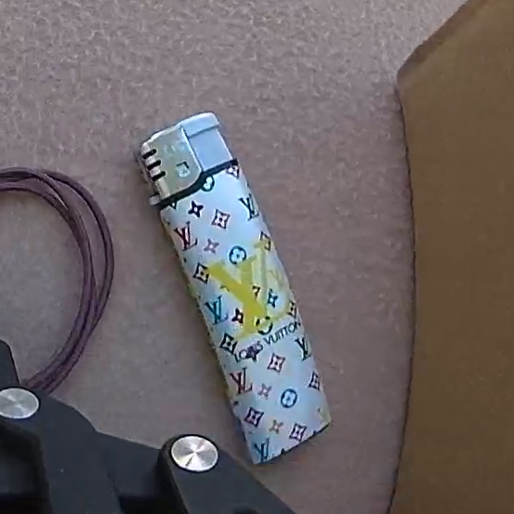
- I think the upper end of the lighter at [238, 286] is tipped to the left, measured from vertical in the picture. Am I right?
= Yes.
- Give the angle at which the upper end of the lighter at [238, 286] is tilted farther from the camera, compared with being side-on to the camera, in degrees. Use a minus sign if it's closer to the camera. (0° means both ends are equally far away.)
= -4
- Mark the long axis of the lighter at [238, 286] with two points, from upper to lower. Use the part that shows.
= [166, 126] and [293, 450]
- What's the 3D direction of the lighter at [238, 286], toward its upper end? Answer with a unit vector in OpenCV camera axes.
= (-0.42, -0.91, -0.03)
